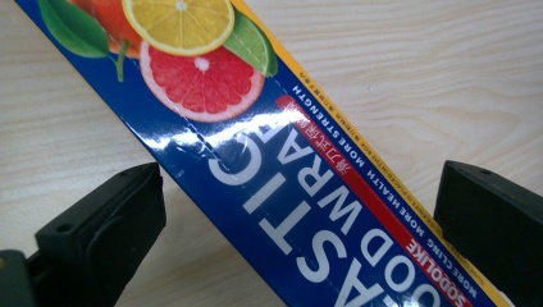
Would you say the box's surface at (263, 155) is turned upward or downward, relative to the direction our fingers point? up
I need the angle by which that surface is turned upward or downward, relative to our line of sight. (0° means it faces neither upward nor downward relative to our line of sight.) up by 11 degrees
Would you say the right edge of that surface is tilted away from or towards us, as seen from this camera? away
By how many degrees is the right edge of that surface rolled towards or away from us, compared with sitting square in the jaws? away by 14 degrees
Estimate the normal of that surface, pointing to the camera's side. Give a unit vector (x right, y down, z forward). (0.24, -0.20, -0.95)
